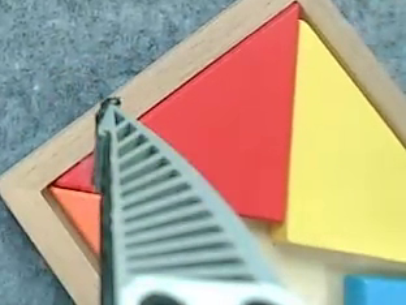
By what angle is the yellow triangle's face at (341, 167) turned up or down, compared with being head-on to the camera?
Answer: Up by 1°.
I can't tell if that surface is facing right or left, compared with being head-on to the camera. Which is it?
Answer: Right.
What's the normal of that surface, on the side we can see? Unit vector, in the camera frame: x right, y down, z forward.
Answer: [0.40, -0.03, -0.92]
